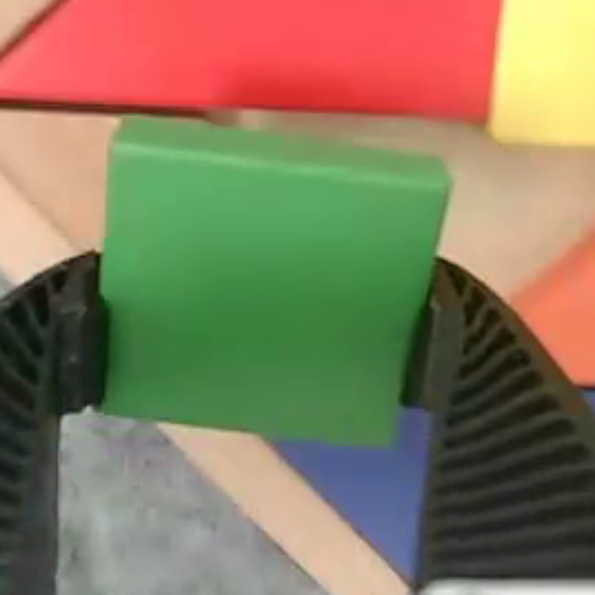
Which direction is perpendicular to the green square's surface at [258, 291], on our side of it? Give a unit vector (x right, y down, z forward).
(0.03, 0.47, -0.88)
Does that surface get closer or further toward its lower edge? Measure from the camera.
Further.
